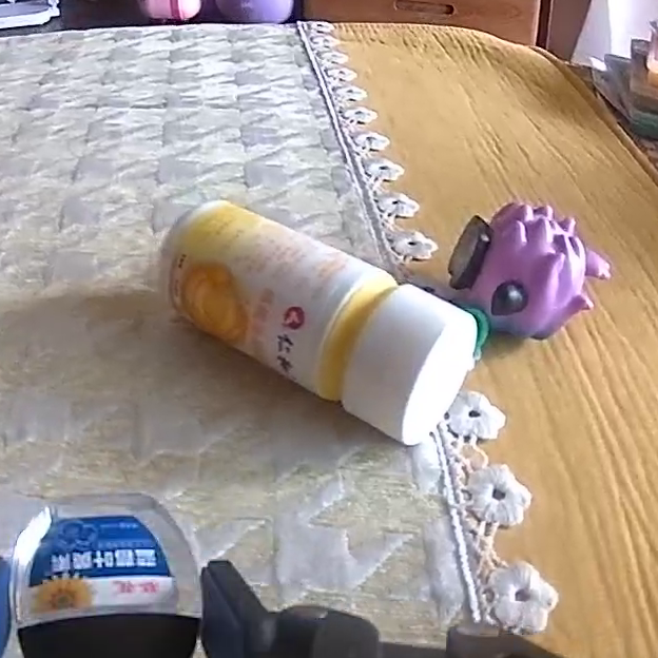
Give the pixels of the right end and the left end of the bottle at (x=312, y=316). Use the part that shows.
(x=457, y=396) and (x=165, y=239)
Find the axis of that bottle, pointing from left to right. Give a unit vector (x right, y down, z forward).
(0.80, 0.43, -0.42)
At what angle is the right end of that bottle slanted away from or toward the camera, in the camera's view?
28 degrees toward
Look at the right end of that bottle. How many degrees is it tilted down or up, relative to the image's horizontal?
28 degrees down
